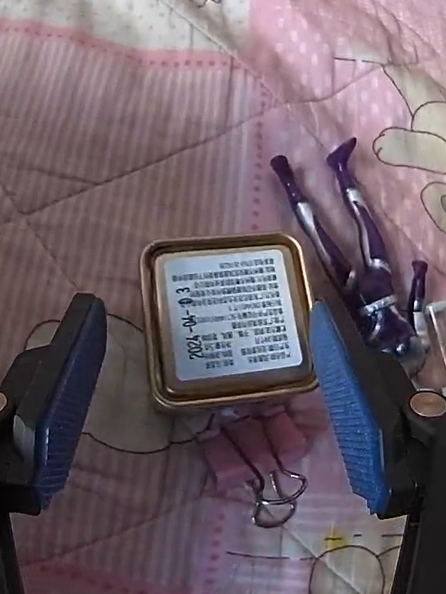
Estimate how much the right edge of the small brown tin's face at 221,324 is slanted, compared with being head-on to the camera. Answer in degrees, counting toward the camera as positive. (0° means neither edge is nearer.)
-8
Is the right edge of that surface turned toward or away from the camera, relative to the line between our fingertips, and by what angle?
Away by 5 degrees
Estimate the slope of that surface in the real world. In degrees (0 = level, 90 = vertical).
1 degree
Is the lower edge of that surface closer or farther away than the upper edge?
Closer
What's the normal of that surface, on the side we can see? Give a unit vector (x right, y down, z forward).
(0.14, -0.27, -0.95)
